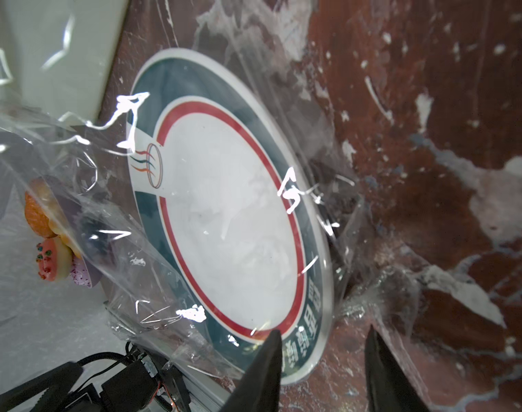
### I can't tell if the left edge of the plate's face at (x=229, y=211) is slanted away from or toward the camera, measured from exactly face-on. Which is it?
away

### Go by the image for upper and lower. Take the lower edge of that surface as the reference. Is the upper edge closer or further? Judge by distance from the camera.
closer

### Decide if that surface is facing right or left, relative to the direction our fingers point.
left

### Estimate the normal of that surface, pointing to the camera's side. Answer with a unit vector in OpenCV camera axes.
(-0.73, 0.28, -0.62)

